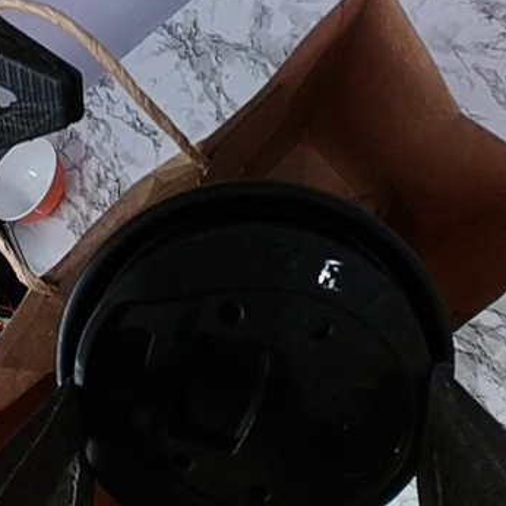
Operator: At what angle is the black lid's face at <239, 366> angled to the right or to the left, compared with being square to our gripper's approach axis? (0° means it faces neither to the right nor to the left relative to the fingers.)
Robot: 0°
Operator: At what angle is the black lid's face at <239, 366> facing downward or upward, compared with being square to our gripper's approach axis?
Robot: upward by 40°
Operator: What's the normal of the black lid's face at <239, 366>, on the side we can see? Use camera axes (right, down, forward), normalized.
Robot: (0.01, -0.04, -1.00)
